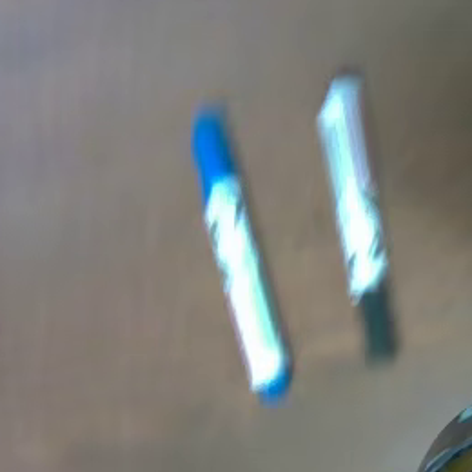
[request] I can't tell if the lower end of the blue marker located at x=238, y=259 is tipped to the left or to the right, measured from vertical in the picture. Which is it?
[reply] To the right
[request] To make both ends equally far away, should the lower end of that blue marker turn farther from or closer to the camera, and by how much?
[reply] Turn it farther from the camera by 21°
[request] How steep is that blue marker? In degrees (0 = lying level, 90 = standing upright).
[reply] 5°
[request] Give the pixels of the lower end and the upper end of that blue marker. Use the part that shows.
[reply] x=275, y=399 and x=199, y=108
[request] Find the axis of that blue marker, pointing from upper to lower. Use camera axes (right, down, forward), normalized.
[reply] [0.20, 0.91, -0.38]
